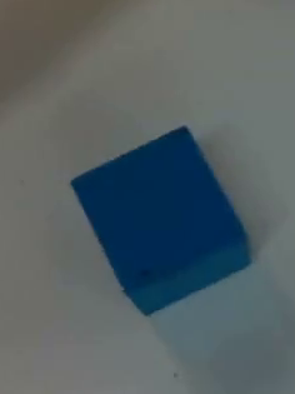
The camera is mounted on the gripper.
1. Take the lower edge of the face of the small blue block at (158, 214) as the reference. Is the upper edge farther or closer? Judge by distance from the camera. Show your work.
Normal (right, down, forward): (-0.01, -0.28, -0.96)
Result: farther
